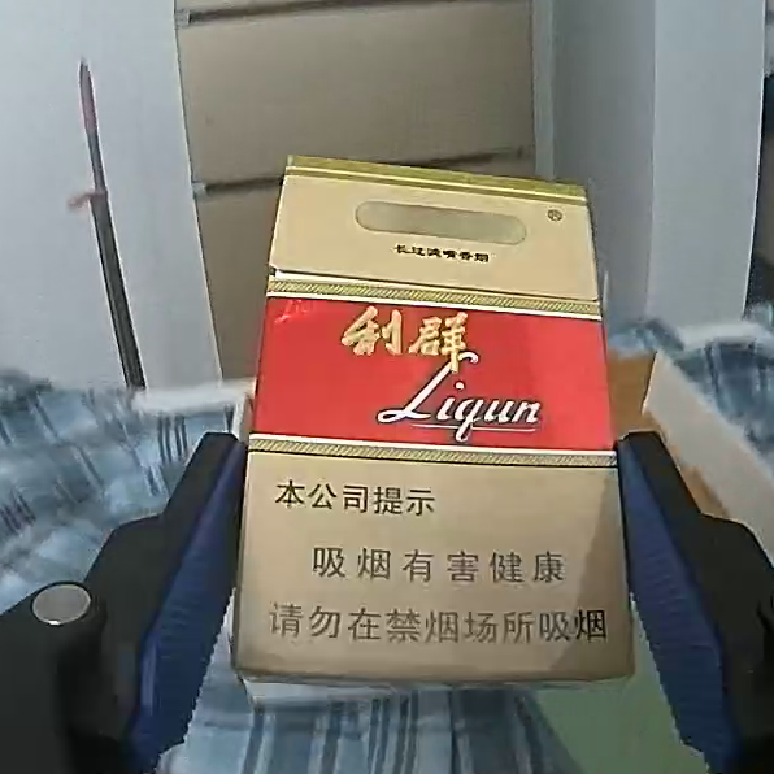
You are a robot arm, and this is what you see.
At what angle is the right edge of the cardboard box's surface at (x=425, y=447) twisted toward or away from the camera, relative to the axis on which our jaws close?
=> 6 degrees away
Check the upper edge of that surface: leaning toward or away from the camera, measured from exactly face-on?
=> away
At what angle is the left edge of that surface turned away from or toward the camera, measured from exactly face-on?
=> 6 degrees toward
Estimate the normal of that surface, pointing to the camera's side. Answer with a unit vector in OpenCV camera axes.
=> x=0.07, y=-0.37, z=-0.93
